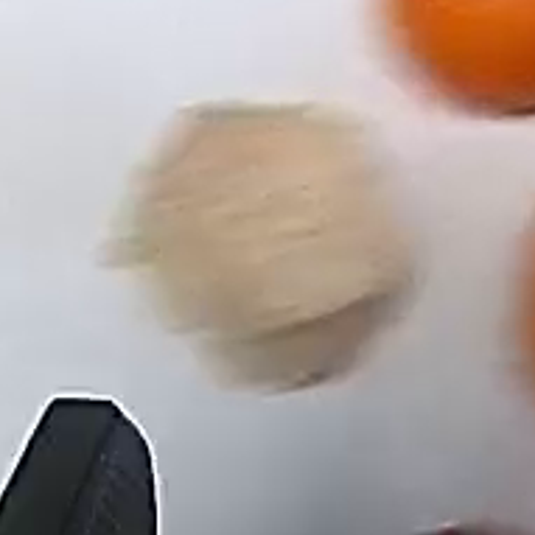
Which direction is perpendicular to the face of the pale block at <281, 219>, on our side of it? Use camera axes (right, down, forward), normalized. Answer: x=0.15, y=-0.36, z=-0.92
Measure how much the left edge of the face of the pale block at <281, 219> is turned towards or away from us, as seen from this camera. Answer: 10 degrees towards us
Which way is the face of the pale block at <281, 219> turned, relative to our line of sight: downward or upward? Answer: upward
